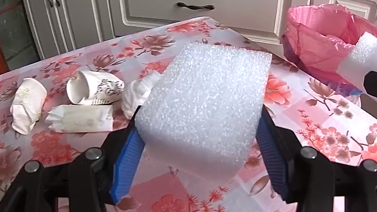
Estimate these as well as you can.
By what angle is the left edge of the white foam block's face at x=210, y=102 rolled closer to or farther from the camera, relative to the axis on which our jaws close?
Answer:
0°
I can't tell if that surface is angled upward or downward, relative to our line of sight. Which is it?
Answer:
Up
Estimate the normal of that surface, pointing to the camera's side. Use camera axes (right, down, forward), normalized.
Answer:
x=-0.04, y=-0.57, z=-0.82
